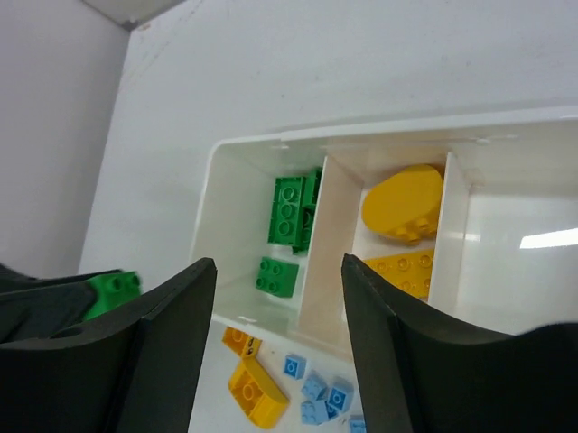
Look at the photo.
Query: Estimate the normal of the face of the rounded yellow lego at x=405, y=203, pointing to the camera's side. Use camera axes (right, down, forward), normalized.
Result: (-0.62, -0.19, -0.76)
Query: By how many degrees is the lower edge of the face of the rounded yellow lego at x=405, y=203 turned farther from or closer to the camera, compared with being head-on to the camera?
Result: 14° closer.
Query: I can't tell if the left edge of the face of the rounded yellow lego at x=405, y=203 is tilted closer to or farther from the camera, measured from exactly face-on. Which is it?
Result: Farther.
